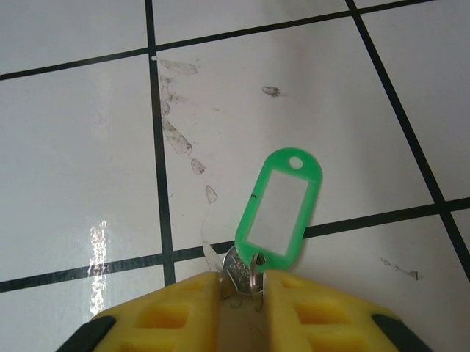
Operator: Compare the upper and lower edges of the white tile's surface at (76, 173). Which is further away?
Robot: upper
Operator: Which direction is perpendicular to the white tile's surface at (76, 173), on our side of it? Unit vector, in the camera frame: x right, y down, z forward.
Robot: (-0.07, -0.37, -0.93)
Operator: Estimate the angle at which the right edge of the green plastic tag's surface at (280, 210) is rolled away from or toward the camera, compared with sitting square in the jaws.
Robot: toward by 3 degrees
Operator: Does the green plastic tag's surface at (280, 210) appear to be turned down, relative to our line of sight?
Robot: nope
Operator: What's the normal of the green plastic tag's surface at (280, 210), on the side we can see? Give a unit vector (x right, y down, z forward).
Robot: (-0.07, -0.38, -0.92)
